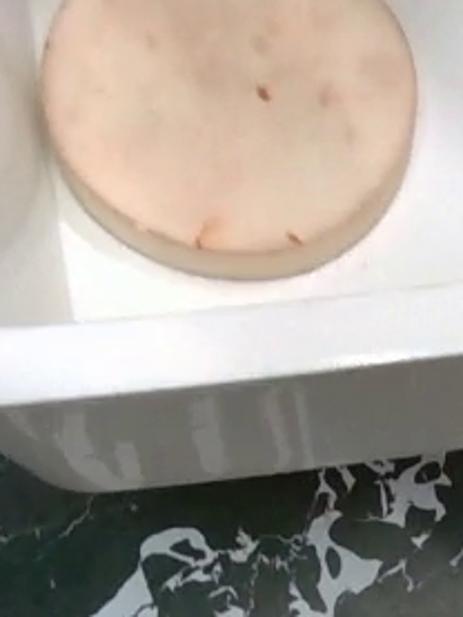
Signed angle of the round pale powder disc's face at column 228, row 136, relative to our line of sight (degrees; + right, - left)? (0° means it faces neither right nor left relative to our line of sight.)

-5

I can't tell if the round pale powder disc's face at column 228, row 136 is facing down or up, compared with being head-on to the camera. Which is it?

up

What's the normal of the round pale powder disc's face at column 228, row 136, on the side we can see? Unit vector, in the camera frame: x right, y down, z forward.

[-0.09, -0.40, -0.91]

